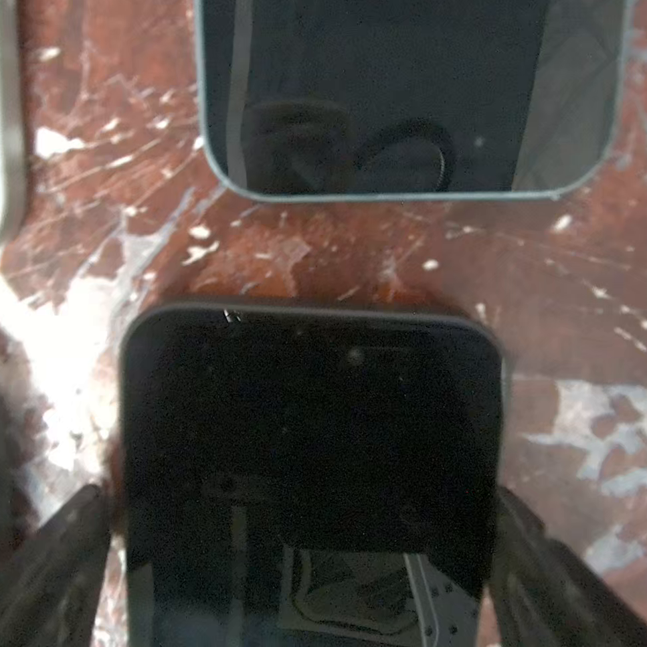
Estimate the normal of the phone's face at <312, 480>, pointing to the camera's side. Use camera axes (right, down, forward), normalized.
x=0.05, y=0.31, z=-0.95
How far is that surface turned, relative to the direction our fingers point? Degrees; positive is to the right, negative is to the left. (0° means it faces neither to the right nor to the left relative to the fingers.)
-2
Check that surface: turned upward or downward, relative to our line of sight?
Down.
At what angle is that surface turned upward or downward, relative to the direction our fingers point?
17 deg up.
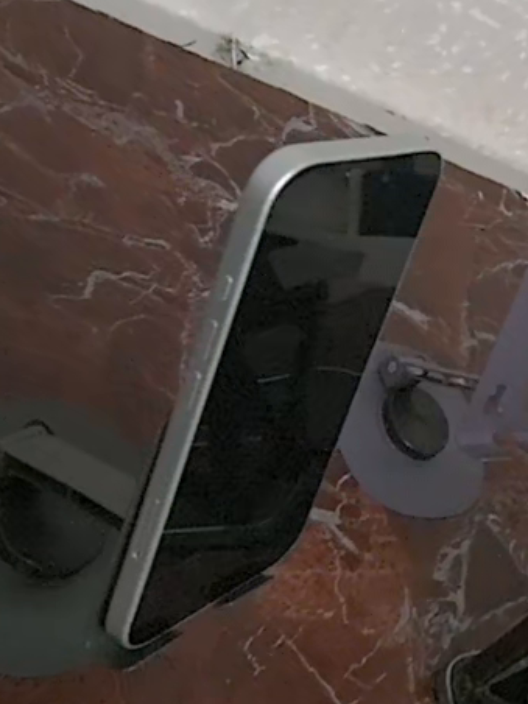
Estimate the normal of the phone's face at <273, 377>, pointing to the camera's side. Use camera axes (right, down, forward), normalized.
x=0.70, y=0.53, z=-0.48
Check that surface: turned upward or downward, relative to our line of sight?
Down.
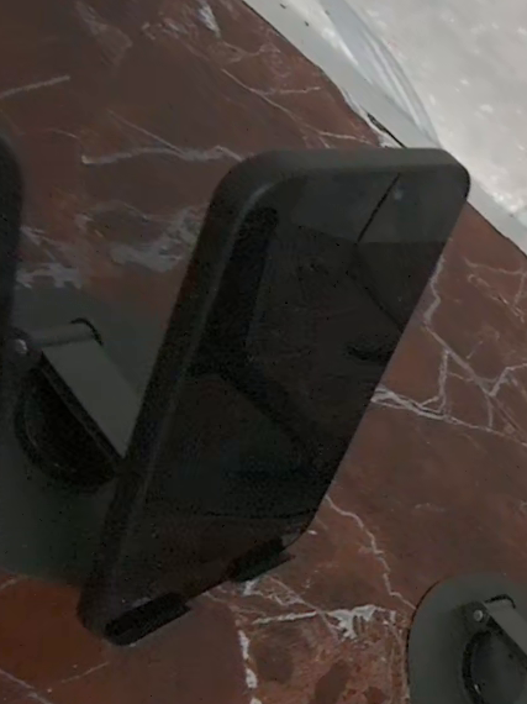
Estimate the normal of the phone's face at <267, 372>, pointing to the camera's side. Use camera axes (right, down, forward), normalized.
x=0.60, y=0.63, z=-0.49
